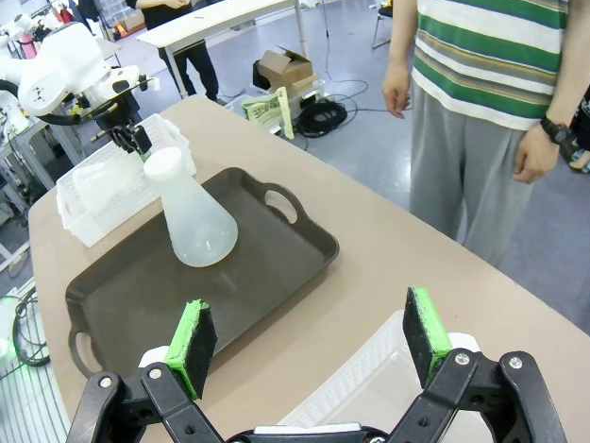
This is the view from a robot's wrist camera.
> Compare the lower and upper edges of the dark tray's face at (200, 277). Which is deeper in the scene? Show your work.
Normal (right, down, forward): x=-0.18, y=-0.65, z=-0.74
Result: Upper
